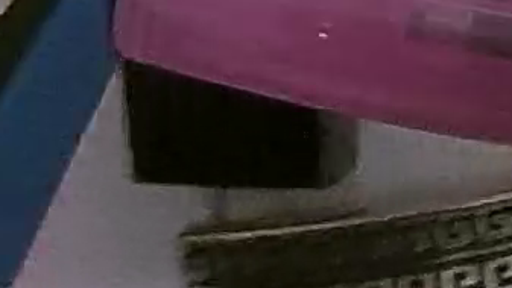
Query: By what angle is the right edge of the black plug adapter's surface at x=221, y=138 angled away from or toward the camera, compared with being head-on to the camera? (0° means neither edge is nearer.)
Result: Toward by 20°.
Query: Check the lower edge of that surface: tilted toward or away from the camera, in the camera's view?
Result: Away.
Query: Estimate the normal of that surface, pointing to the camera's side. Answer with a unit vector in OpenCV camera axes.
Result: (-0.29, 0.28, -0.91)
